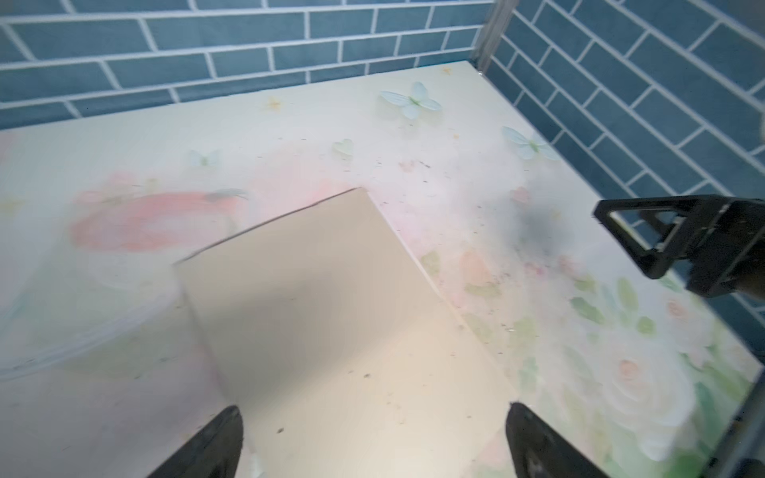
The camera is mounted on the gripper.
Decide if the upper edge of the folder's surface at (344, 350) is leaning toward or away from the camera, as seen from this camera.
away from the camera
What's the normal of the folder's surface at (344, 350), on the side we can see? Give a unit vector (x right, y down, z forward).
(0.23, -0.52, -0.82)
